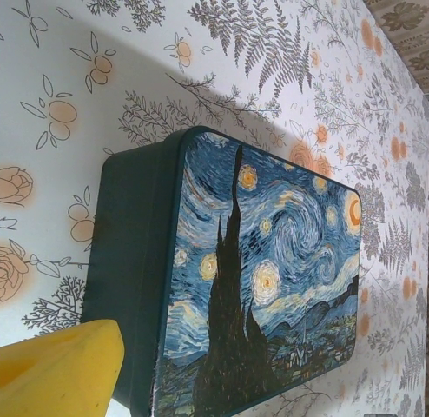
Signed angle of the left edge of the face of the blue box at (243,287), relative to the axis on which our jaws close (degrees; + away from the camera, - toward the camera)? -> -52
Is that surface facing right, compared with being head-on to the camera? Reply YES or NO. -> YES
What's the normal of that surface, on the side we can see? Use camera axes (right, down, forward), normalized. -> x=0.66, y=-0.02, z=-0.75
